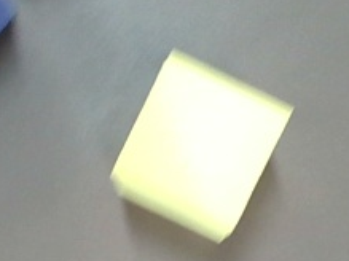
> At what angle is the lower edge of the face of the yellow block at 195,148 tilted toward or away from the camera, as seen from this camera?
12 deg toward.
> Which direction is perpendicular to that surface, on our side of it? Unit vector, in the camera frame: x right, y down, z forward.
(0.01, -0.24, -0.97)
